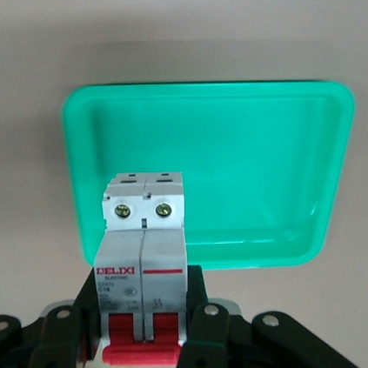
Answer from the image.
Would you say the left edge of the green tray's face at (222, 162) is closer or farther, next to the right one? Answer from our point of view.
closer
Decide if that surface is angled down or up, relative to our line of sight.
down
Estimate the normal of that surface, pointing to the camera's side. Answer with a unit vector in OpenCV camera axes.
(0.07, 0.49, -0.87)
